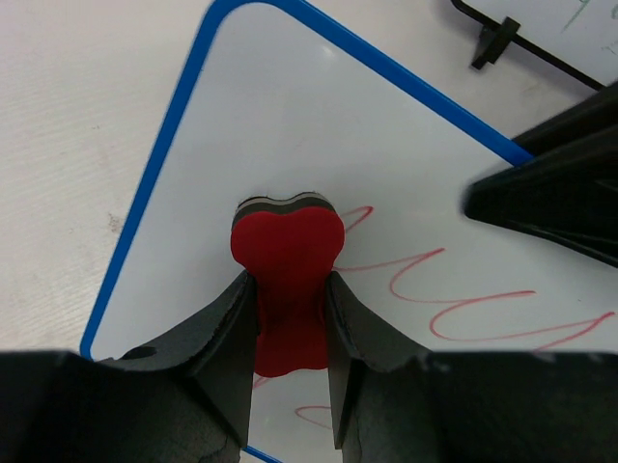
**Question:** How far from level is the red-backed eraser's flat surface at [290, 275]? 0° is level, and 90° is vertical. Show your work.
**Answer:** Normal (right, down, forward): (0.06, 0.38, -0.92)
Up: (0.22, -0.13, -0.97)
Result: 31 degrees

